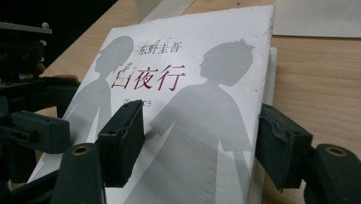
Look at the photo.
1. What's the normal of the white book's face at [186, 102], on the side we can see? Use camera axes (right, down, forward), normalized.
(-0.38, -0.49, -0.79)
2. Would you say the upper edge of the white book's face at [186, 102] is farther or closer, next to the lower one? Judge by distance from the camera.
farther
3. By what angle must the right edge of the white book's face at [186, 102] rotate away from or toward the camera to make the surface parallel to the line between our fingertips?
turn it 23 deg away from the camera
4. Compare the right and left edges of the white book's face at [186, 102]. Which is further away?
left
